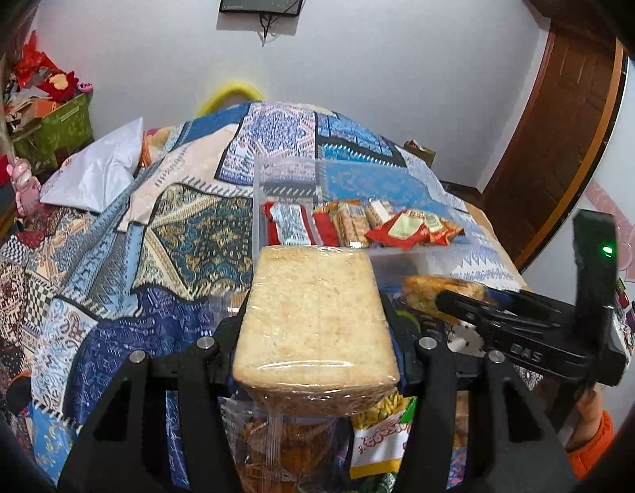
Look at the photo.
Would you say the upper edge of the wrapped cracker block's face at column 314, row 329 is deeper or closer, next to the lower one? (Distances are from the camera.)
Deeper

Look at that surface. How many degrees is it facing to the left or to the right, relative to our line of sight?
To the right by 4°

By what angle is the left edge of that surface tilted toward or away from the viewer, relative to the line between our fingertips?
Toward the viewer by 3°

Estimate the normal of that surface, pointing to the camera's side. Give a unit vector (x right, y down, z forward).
x=0.07, y=-0.80, z=-0.60

